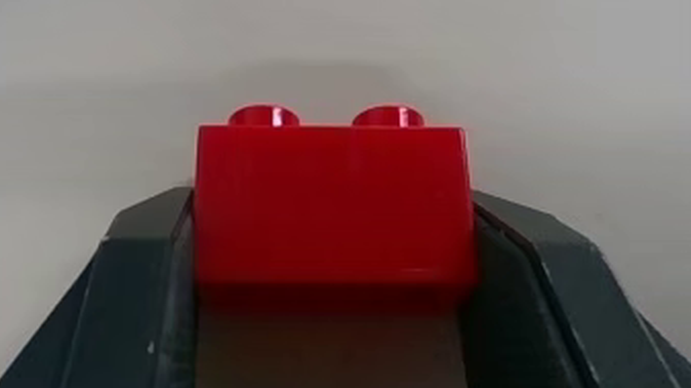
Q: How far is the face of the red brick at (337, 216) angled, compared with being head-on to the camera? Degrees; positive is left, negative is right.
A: -3
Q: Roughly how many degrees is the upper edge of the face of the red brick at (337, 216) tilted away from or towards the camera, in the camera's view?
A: away from the camera by 18 degrees
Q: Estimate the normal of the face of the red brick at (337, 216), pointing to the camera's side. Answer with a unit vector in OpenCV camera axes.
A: (0.05, -0.33, -0.94)
